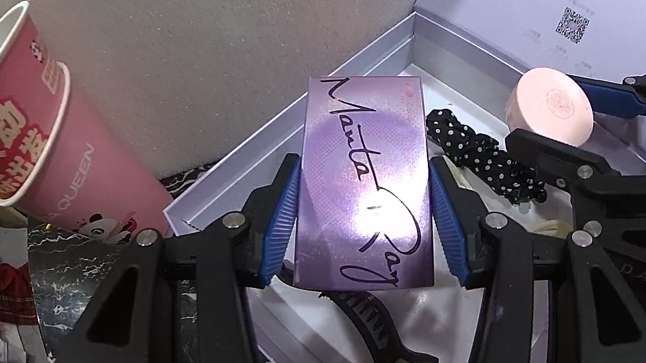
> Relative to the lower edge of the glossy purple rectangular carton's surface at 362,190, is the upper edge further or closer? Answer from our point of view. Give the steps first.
Normal (right, down, forward): [-0.09, -0.22, -0.97]
Result: Further
